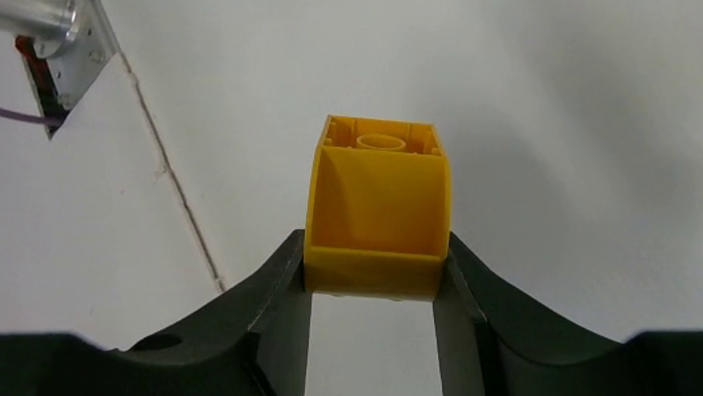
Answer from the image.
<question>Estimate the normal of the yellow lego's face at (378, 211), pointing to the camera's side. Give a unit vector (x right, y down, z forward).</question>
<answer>x=-0.04, y=-0.09, z=-0.99</answer>
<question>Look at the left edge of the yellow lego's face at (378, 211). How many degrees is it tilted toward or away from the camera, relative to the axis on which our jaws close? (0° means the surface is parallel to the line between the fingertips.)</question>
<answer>1 deg toward the camera</answer>
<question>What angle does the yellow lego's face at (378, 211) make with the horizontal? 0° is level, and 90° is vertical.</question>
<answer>32 deg</answer>
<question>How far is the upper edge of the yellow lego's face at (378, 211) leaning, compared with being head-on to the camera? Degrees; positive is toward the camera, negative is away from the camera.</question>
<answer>-4</answer>
